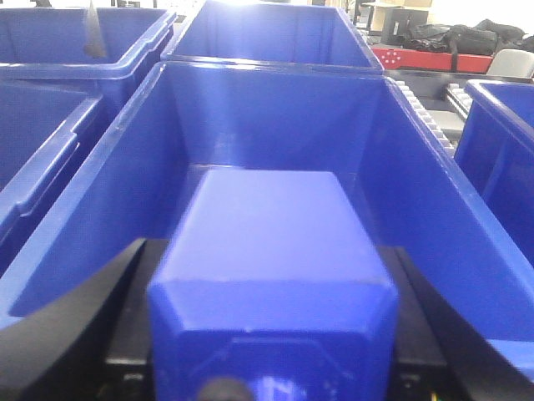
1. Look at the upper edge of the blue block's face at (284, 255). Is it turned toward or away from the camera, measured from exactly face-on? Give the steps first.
Normal (right, down, forward): x=0.02, y=-0.90, z=-0.45
Result: away from the camera
